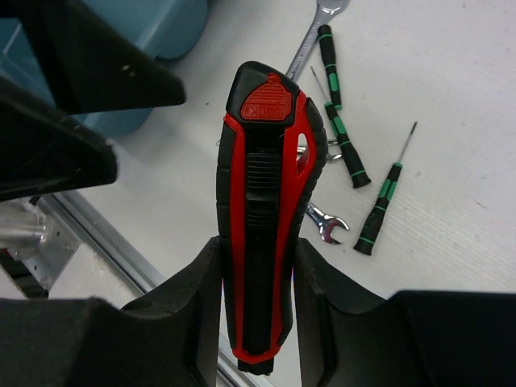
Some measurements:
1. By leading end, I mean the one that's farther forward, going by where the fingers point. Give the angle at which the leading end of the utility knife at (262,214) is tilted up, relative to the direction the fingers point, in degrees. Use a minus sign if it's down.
66
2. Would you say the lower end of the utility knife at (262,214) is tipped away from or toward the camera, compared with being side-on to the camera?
Away.
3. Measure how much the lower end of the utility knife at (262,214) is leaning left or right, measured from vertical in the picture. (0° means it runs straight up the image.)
Left by 4 degrees.
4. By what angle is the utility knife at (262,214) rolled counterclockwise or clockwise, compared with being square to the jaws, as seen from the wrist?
Clockwise by 4 degrees.
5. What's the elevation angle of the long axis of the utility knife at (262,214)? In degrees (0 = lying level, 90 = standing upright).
30 degrees.
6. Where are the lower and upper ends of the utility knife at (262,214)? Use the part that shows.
(251,374) and (273,62)
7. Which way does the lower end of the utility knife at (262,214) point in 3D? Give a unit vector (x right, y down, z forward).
x=-0.06, y=0.91, z=0.41
